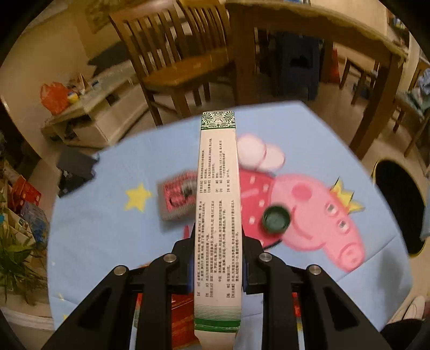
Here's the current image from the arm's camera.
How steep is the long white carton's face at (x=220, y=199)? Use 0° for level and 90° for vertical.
8 degrees
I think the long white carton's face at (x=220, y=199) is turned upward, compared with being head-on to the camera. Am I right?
Yep
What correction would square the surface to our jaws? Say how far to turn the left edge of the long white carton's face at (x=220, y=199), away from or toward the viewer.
Turn it 6 degrees toward the viewer
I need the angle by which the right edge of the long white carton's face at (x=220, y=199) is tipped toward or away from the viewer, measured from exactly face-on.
4 degrees toward
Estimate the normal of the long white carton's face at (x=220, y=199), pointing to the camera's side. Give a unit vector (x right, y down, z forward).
[-0.09, -0.47, -0.88]
